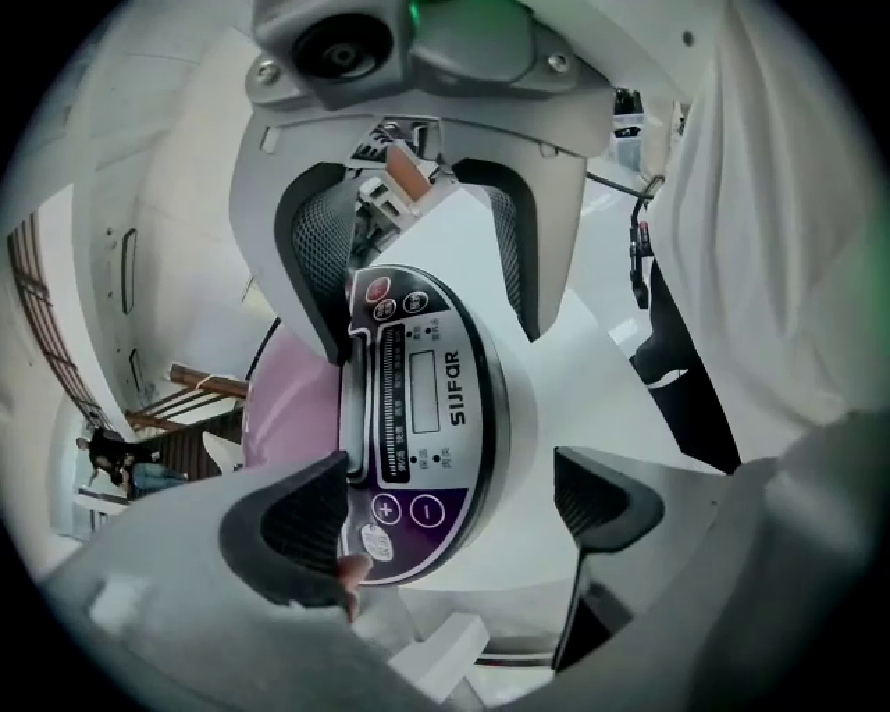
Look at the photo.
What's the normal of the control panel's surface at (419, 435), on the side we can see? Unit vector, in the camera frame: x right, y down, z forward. x=-0.23, y=-0.31, z=-0.92
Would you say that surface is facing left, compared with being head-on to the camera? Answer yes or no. yes
